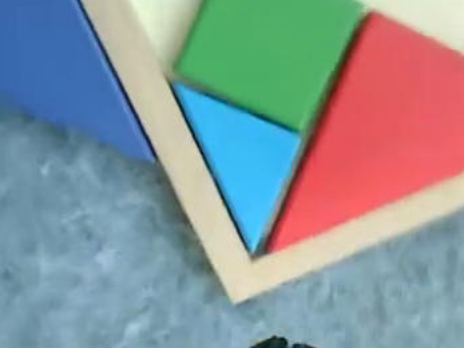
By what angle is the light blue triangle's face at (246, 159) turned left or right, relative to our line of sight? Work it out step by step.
Normal (right, down, forward): x=0.03, y=0.18, z=-0.98
Result: 3° right

